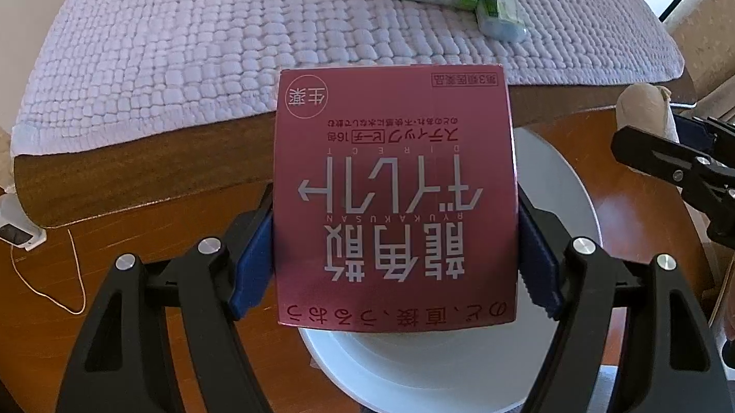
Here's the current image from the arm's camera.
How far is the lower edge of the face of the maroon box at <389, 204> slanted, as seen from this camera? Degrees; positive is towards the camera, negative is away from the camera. -1
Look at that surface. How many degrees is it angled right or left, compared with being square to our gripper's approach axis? 1° left
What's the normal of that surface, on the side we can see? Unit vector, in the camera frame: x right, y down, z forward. x=-0.09, y=0.02, z=-1.00
